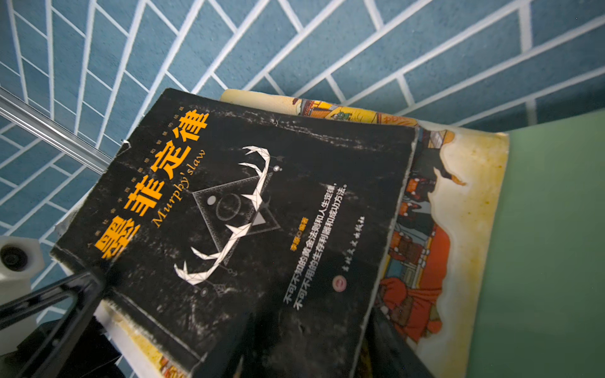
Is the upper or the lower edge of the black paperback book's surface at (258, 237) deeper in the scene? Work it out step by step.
Normal (right, down, forward): [-0.29, -0.53, -0.80]
Result: Upper

